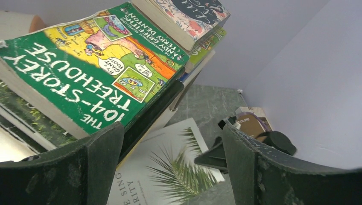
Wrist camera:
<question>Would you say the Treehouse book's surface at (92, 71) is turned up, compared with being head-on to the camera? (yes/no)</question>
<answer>yes</answer>
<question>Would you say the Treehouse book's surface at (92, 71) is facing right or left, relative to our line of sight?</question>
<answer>right</answer>
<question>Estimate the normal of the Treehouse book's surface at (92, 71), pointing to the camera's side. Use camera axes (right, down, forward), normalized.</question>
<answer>x=0.49, y=-0.51, z=-0.71</answer>
